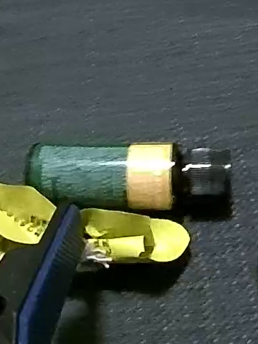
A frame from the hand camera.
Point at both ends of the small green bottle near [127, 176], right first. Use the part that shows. [230, 177] and [25, 172]
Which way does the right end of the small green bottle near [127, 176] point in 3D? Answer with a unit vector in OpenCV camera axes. (1.00, 0.02, -0.09)
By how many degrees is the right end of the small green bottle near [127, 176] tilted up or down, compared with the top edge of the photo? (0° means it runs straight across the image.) 1 degree down.
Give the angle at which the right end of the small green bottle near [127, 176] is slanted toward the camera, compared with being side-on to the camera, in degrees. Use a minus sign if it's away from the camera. 6
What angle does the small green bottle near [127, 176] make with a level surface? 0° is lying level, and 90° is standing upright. 4 degrees.
